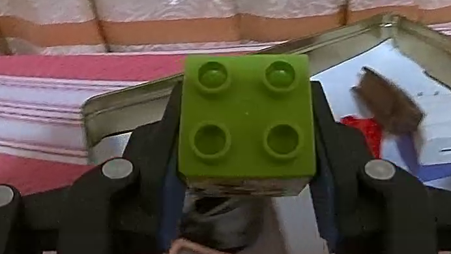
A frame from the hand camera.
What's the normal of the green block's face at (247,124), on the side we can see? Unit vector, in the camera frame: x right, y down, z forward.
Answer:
[-0.06, -0.27, -0.96]
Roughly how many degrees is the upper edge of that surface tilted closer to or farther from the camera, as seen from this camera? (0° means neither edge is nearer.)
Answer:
Farther by 16 degrees
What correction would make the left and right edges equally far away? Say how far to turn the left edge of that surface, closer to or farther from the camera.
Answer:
Turn it closer to the camera by 1 degree
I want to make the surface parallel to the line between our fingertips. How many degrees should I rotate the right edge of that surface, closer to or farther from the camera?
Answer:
Turn it farther from the camera by 1 degree
